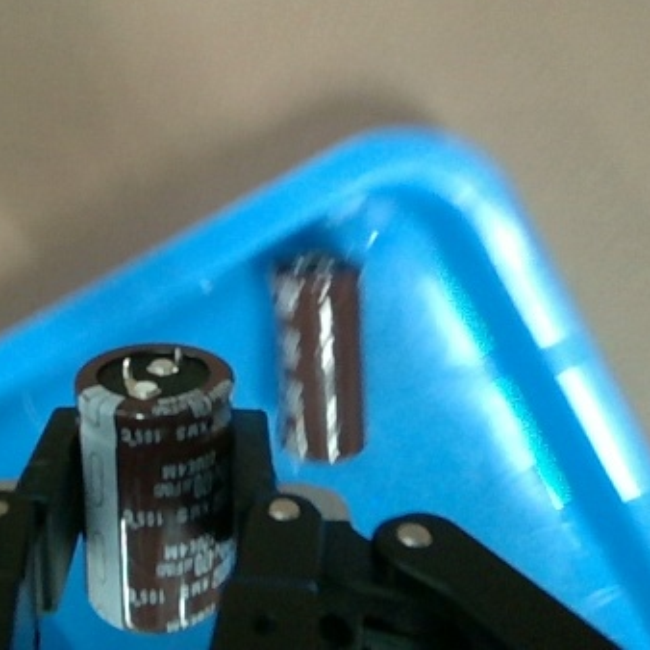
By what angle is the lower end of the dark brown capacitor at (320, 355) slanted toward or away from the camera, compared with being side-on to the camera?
away by 25°

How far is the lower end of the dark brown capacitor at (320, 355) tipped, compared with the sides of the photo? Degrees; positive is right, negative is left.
4

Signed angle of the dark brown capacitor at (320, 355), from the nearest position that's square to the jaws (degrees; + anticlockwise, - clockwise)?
4

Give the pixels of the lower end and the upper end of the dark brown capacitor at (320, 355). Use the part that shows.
(326, 462) and (313, 254)

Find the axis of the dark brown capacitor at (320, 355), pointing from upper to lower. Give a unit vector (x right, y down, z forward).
x=0.05, y=0.92, z=0.38

